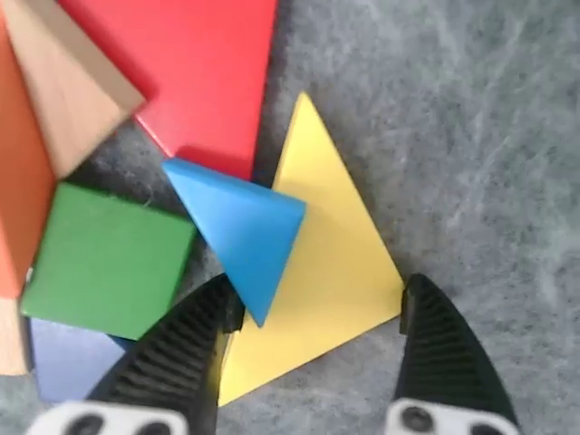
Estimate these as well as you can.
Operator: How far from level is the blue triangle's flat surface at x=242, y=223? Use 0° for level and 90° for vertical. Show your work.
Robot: Normal (right, down, forward): (-0.05, 0.44, -0.90)
Up: (-0.02, 0.37, -0.93)
Result: 5 degrees
